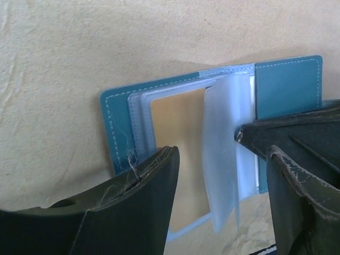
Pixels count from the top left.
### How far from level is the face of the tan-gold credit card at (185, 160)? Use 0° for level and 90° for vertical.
3°

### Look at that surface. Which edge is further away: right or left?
right

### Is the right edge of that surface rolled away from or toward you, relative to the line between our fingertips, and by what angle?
34° away

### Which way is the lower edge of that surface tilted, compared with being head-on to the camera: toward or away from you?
away

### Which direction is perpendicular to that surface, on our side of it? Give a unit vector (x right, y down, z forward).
(0.37, 0.29, -0.88)

